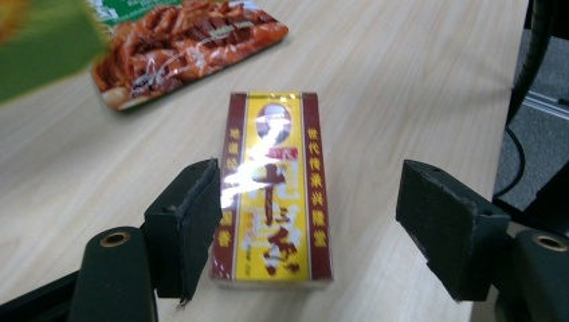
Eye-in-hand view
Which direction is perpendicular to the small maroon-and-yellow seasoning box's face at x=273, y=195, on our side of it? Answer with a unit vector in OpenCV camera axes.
(0.02, -0.52, -0.85)
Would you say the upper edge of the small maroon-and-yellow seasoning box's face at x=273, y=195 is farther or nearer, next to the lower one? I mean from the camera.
farther
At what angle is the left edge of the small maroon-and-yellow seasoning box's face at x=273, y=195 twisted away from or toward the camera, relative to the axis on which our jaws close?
toward by 1 degree
